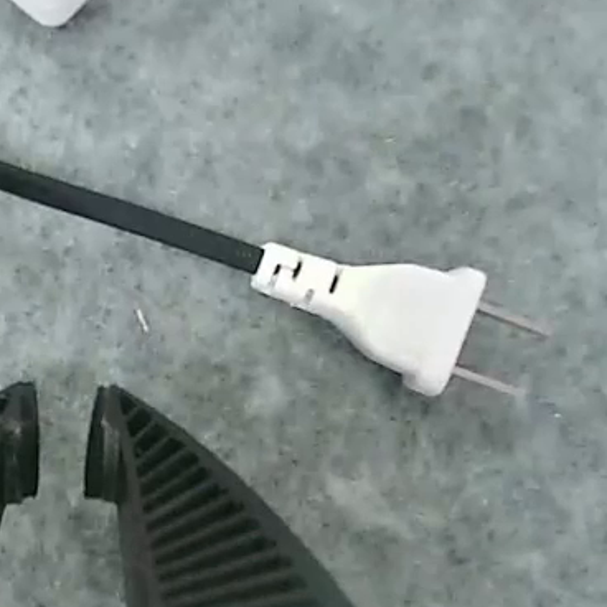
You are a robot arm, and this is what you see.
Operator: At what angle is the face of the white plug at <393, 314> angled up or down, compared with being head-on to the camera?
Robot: 6° up
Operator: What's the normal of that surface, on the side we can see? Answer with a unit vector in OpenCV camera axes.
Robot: [0.03, -0.11, -0.99]
